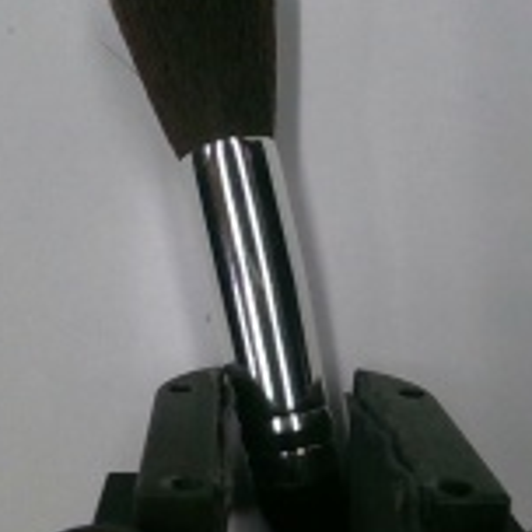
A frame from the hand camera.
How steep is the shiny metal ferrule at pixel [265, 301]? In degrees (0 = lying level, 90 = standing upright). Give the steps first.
Ends: upper [231, 137]; lower [297, 460]
Axis, lower to upper (right, down, forward): (-0.20, -0.97, 0.11)
Up: (0.09, -0.17, -0.98)
Result: 2°
